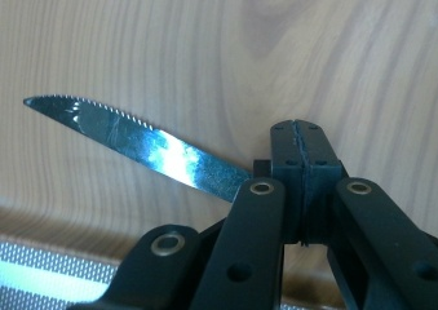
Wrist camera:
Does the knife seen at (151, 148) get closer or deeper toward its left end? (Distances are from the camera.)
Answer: Deeper.
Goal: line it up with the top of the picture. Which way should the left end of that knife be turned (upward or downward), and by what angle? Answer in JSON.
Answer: {"turn": "down", "degrees": 25}
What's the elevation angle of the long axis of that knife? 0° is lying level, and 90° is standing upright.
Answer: 2 deg.
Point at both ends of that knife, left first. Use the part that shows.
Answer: (29, 91) and (243, 191)
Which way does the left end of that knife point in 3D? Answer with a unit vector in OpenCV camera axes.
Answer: [-0.89, -0.42, 0.21]
